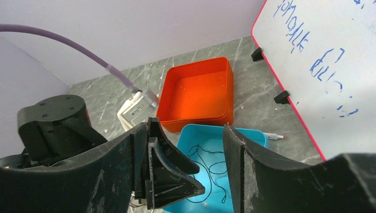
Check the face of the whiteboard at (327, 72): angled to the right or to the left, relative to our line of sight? to the left
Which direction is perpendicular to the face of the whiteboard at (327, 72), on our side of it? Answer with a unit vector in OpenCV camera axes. [-0.96, -0.03, -0.26]
